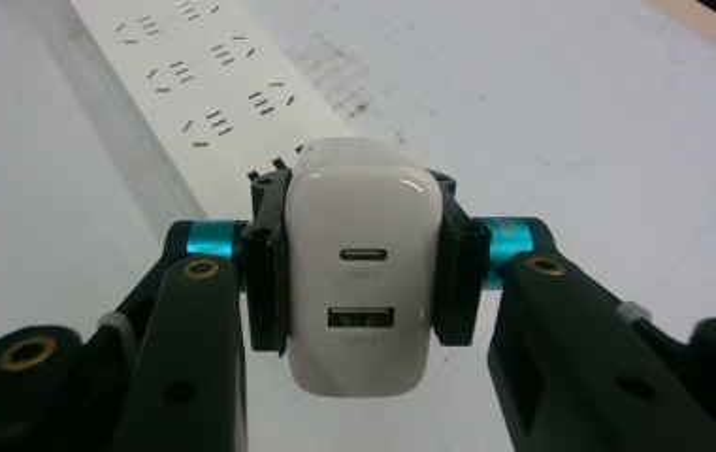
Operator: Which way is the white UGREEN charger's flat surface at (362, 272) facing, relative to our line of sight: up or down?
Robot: down
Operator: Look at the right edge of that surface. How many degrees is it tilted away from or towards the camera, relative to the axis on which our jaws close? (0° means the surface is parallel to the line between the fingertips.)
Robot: 0°
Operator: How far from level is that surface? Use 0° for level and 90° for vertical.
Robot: 41°
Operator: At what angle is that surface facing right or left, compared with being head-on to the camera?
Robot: 6° right
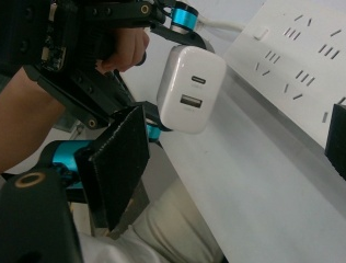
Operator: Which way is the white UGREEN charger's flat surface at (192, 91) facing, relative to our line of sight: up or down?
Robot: down
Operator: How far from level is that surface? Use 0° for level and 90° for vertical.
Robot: 65°
